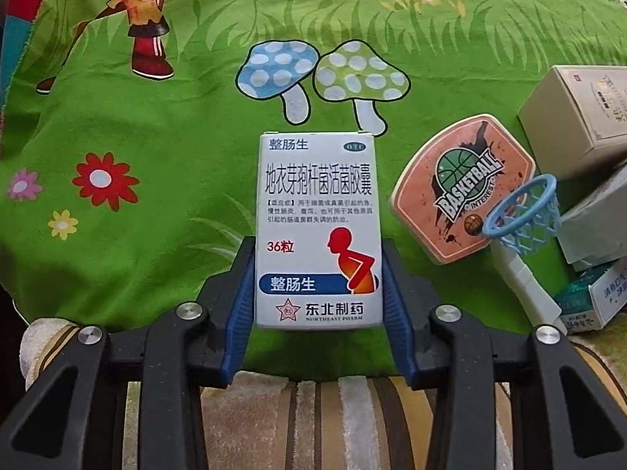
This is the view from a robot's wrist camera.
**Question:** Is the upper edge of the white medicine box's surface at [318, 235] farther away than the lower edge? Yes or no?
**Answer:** Yes

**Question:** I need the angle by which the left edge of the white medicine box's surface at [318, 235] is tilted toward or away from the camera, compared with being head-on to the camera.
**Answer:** 0°

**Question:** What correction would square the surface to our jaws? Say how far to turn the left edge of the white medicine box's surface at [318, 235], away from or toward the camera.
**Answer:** Turn it toward the camera by 1°

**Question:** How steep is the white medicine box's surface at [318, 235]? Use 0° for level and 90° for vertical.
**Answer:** 4°

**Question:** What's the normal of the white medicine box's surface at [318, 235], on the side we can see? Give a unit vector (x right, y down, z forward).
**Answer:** (-0.01, -0.17, -0.99)

